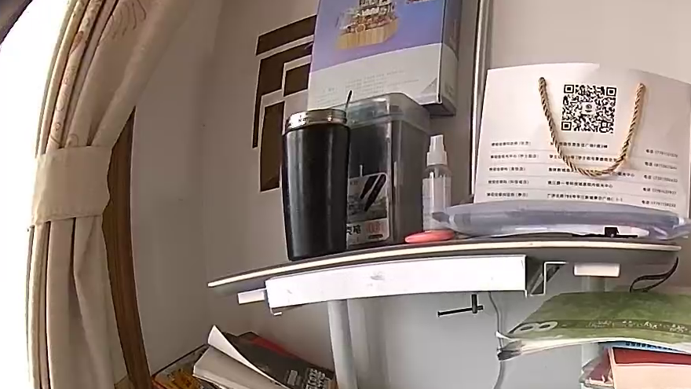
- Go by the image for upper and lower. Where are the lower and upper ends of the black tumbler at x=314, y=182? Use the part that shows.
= x=316, y=256 and x=317, y=109
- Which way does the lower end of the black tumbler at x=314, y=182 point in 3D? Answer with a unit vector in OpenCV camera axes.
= (0.06, 1.00, -0.08)
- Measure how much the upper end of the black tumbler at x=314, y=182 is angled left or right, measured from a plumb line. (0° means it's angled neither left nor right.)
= Right by 1°.
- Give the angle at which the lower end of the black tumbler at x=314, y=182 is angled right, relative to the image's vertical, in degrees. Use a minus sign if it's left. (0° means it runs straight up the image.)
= 0
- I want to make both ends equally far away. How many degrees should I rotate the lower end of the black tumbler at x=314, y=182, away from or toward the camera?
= Turn it away from the camera by 6°.
